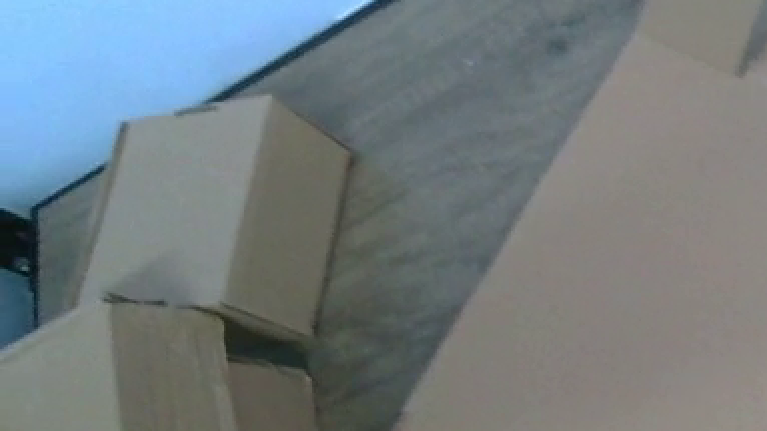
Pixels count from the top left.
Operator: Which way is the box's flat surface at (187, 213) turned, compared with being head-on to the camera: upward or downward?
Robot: upward
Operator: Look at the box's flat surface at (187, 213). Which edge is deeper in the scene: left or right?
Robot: the left edge
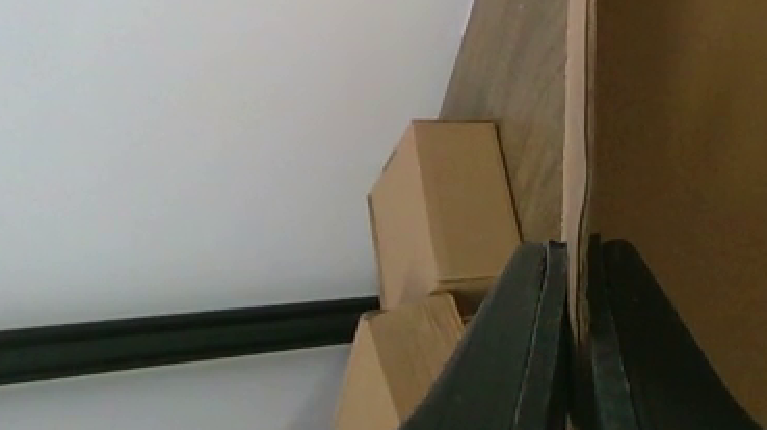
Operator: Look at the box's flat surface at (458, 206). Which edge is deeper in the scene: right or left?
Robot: the right edge
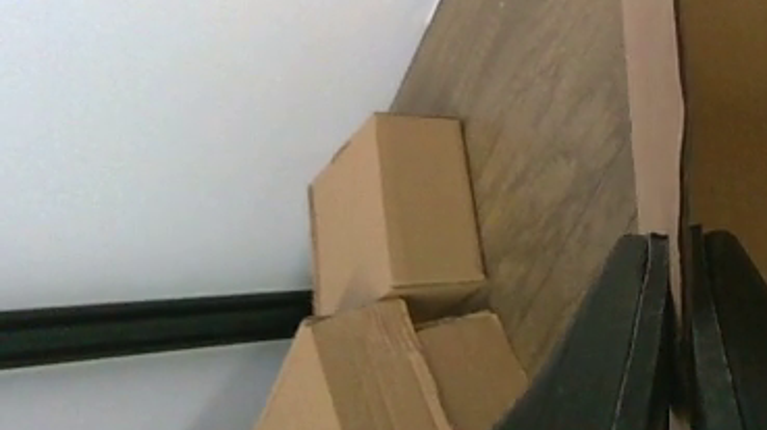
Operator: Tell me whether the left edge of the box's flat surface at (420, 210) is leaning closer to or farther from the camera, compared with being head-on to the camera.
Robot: closer to the camera
